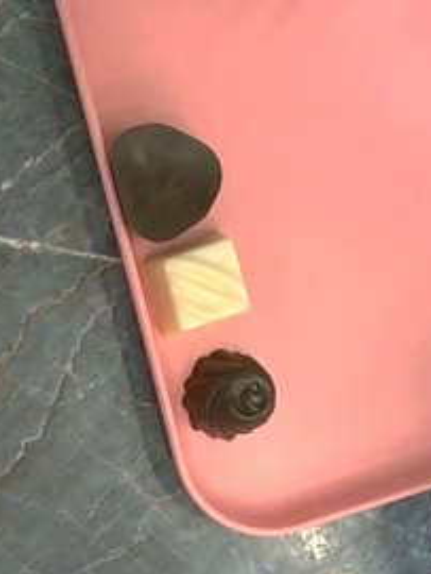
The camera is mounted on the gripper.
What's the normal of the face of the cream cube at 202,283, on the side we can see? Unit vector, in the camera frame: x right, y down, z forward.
[0.32, -0.02, -0.95]

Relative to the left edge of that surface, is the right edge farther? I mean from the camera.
yes

